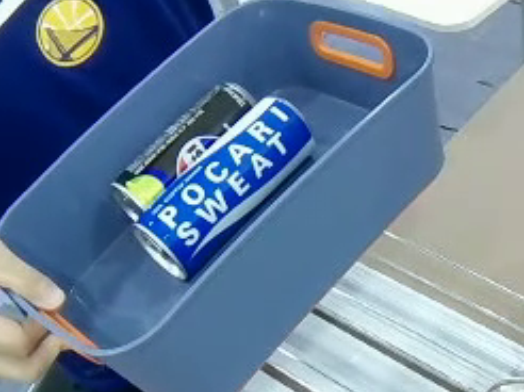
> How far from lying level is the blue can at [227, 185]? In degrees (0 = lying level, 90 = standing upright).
2 degrees
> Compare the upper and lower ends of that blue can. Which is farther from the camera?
the upper end
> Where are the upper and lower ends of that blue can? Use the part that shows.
[298, 111] and [158, 262]
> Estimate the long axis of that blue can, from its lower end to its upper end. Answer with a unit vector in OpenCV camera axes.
(0.63, -0.70, 0.33)
